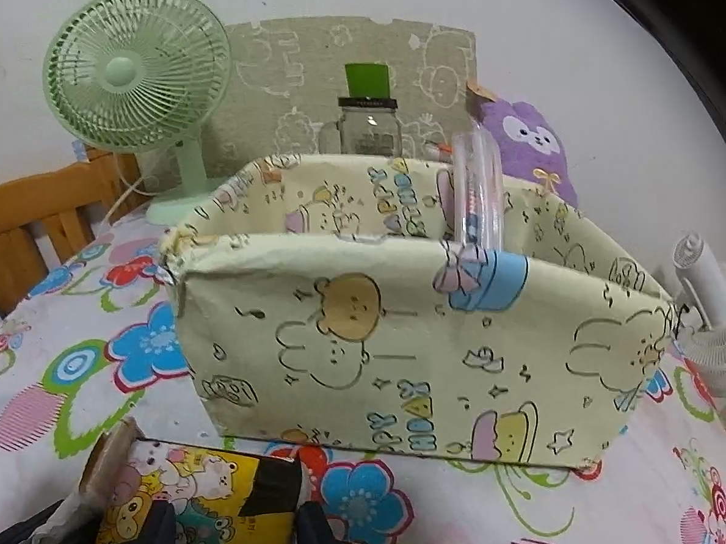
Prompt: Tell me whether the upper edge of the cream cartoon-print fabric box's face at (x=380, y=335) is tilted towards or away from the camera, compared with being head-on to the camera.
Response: towards the camera

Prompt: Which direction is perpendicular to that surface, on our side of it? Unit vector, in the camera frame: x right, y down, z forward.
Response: x=0.04, y=0.45, z=-0.89

